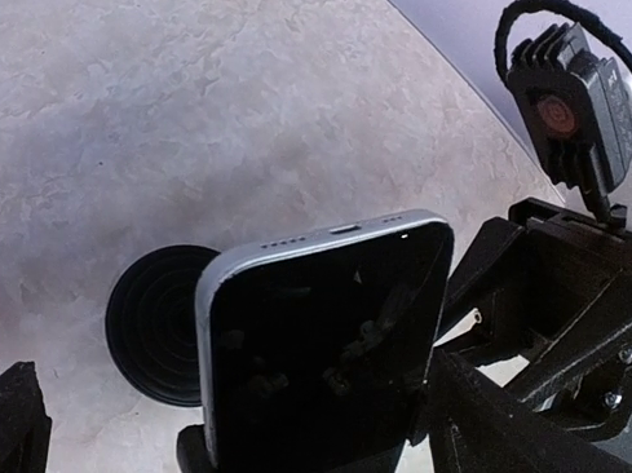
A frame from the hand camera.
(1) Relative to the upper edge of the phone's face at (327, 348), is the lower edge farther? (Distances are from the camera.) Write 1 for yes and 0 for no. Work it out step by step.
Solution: Normal (right, down, forward): (0.47, 0.36, -0.81)
Result: 1
